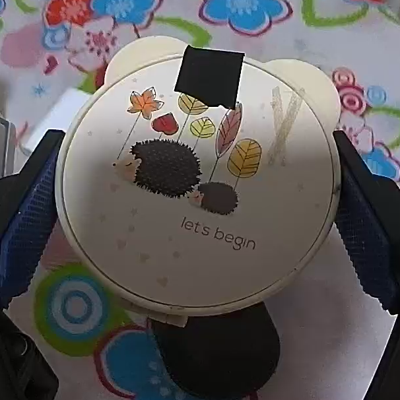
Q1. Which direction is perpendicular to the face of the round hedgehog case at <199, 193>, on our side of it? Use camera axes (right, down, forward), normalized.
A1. x=-0.07, y=-0.27, z=-0.96

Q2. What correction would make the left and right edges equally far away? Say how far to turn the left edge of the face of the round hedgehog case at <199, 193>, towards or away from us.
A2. Turn it 5° towards us

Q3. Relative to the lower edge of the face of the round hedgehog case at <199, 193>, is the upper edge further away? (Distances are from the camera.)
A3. Yep

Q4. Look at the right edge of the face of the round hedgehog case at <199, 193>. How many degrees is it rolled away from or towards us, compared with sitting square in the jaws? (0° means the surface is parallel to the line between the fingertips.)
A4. 5° towards us

